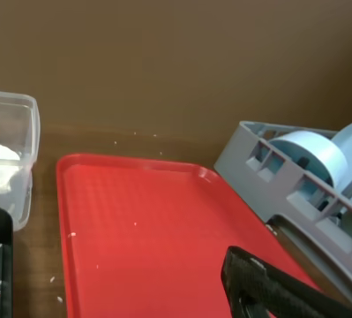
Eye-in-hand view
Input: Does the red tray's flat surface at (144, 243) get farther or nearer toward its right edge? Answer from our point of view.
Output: farther
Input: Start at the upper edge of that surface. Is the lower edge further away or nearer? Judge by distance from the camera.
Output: nearer
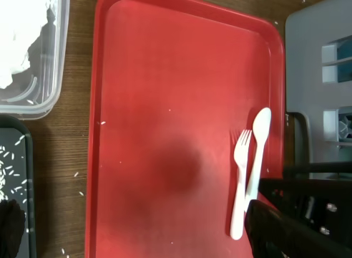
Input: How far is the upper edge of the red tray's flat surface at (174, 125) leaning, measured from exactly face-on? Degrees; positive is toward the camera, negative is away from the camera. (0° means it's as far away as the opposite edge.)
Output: -2
